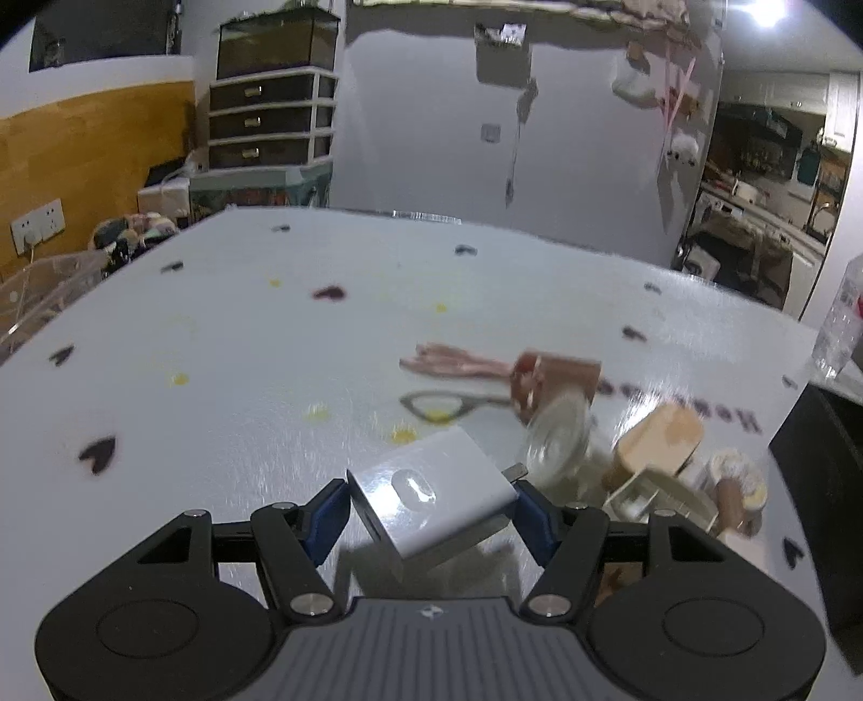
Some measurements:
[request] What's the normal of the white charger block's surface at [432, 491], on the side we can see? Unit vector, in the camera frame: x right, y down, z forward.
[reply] (0.04, -0.76, -0.65)
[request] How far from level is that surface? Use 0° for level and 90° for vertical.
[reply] 7 degrees
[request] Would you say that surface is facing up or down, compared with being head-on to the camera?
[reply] up
